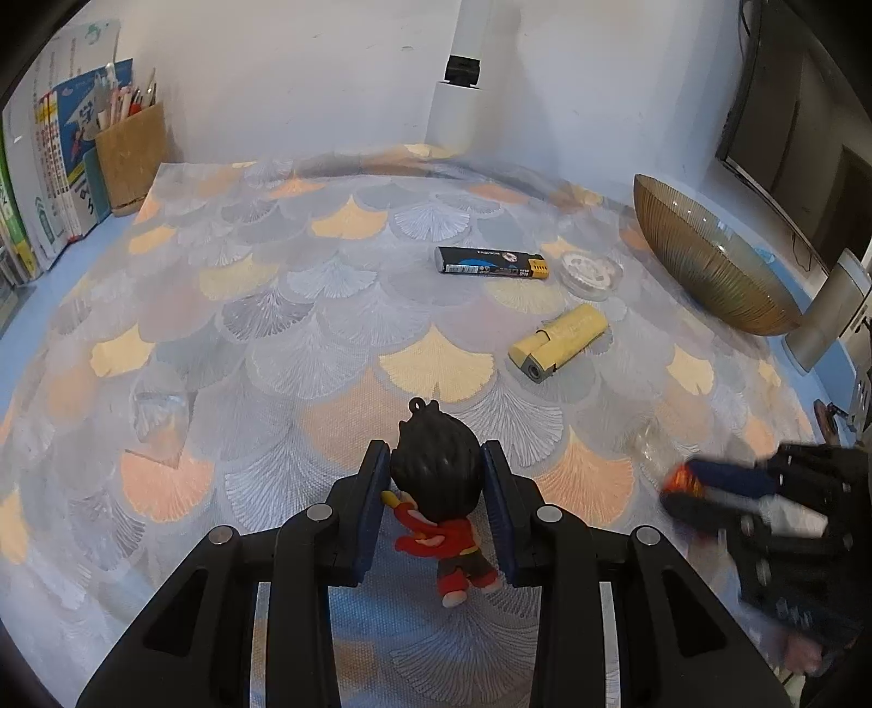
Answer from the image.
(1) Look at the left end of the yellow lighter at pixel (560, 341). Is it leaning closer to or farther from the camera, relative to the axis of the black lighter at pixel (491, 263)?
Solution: closer to the camera
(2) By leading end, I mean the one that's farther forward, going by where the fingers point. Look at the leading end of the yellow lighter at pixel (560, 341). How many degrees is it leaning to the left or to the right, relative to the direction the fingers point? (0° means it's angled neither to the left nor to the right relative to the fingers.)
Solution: 55 degrees to the right
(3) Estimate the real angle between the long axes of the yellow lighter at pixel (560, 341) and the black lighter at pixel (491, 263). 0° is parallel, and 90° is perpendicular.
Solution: 30 degrees
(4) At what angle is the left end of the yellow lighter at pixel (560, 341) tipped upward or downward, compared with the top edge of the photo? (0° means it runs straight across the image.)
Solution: 36 degrees downward
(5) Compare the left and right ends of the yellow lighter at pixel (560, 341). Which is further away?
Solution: the right end
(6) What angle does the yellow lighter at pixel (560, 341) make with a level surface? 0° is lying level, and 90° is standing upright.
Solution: 1 degree
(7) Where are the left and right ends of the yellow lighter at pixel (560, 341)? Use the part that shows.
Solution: (517, 371) and (601, 311)
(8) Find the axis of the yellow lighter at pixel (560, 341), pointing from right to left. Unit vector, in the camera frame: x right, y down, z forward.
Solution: x=-0.77, y=0.41, z=-0.49
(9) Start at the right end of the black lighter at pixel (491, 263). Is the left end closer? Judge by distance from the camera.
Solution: yes
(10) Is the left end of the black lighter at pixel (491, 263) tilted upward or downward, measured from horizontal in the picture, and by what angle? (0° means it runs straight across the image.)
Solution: 5 degrees upward
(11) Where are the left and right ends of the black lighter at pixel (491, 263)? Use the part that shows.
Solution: (433, 260) and (548, 269)
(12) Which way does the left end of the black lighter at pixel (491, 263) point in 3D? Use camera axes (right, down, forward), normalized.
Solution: x=-0.98, y=0.02, z=-0.22
